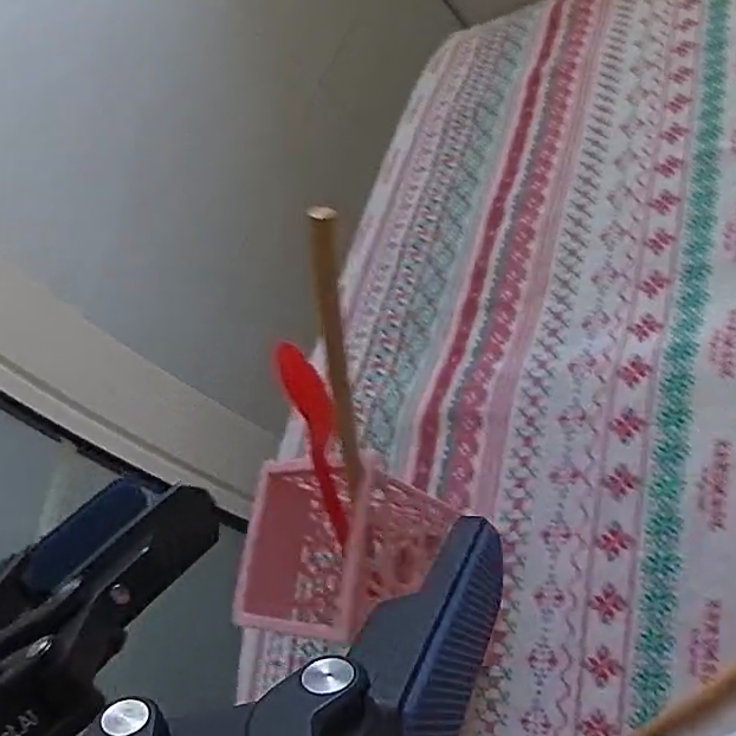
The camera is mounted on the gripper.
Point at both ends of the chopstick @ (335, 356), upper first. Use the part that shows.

(318, 206) and (361, 505)

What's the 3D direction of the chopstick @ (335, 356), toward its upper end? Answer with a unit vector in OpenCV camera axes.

(-0.10, -0.81, -0.58)

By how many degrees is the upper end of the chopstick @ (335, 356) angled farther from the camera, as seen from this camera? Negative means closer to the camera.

-36

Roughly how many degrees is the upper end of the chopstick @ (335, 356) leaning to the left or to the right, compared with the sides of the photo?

8 degrees to the left

